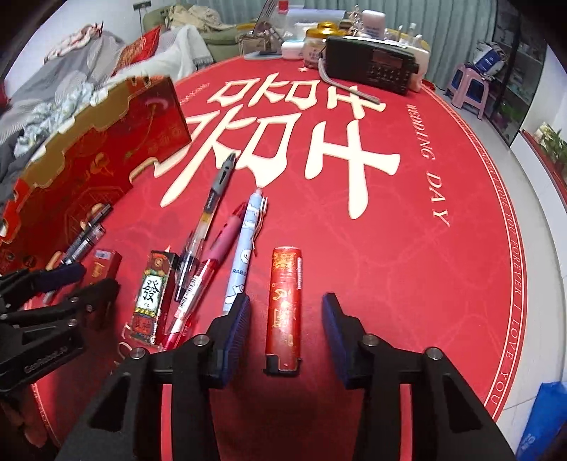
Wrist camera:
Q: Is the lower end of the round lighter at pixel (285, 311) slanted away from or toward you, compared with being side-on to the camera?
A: toward
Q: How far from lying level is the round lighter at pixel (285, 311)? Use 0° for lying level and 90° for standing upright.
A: 0°
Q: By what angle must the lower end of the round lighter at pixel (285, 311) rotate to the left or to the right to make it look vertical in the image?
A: turn it 3° right
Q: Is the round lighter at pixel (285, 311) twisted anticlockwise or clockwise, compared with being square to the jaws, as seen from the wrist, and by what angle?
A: 4° clockwise
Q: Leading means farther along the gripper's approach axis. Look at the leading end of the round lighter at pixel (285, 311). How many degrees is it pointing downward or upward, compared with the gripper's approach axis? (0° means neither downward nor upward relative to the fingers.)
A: 46° up
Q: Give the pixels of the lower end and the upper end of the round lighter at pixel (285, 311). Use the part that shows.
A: (281, 375) and (288, 246)
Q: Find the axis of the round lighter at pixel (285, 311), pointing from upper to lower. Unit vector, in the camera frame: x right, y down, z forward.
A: x=-0.06, y=0.85, z=-0.53
